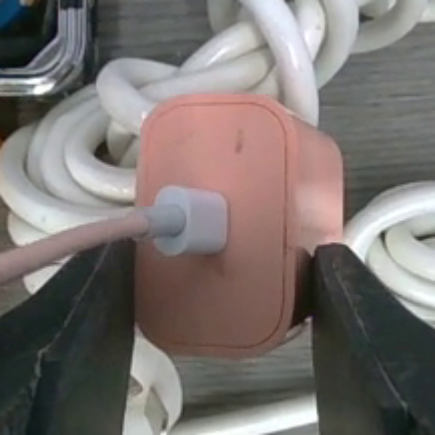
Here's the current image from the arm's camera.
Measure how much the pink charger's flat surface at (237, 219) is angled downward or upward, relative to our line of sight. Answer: Up by 5°.
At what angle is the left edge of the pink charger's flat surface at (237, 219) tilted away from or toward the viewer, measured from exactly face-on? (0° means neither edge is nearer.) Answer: Away by 14°.
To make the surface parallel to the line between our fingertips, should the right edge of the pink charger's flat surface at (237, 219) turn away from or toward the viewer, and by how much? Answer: Turn it away from the viewer by 13°.
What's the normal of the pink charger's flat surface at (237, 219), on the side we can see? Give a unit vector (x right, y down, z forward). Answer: [-0.26, -0.09, -0.96]
